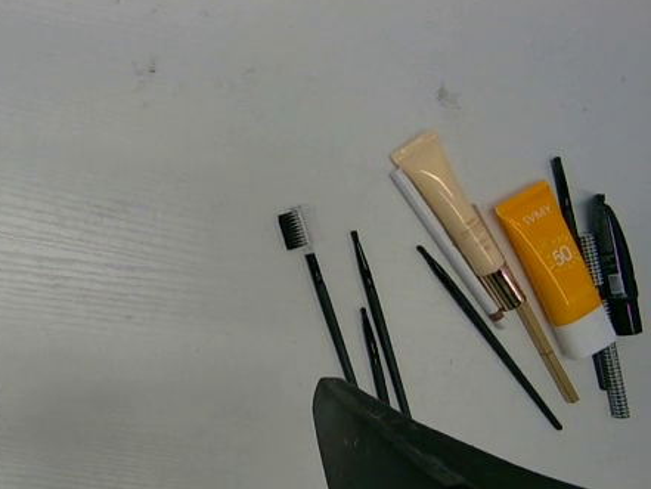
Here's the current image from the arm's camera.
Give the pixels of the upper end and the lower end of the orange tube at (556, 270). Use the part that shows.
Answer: (518, 189) and (596, 354)
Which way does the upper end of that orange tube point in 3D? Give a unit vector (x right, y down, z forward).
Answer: [-0.45, -0.89, -0.05]
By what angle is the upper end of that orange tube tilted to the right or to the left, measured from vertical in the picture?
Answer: 25° to the left.
